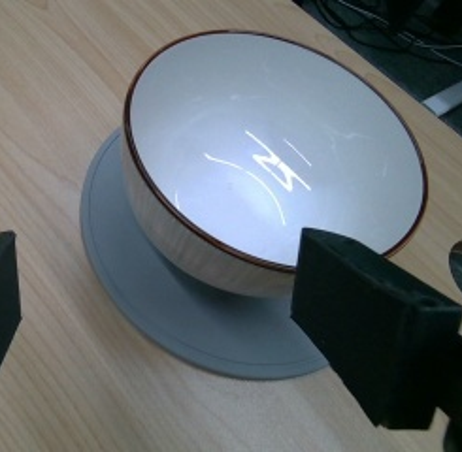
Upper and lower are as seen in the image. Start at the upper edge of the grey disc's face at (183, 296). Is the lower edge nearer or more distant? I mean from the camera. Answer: Nearer
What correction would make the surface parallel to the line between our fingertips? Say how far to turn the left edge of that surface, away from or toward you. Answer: Turn it away from me by 8°
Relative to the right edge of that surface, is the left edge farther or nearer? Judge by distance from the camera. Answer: Nearer
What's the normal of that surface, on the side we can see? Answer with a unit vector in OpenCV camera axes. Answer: x=0.36, y=-0.47, z=-0.80
